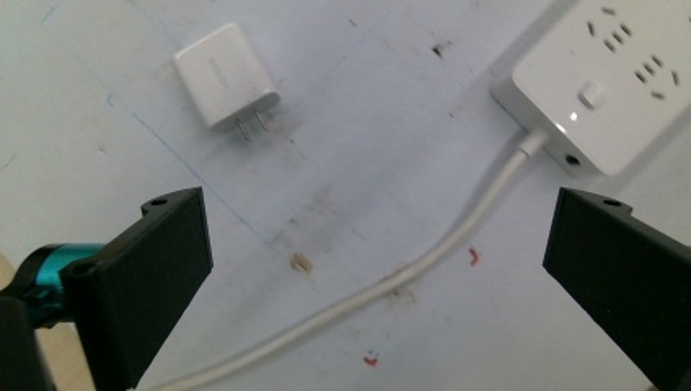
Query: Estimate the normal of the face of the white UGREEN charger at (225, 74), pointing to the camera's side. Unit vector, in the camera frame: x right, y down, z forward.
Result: (-0.10, 0.07, -0.99)
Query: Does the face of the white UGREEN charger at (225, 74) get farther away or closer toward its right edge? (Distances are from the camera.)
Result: closer
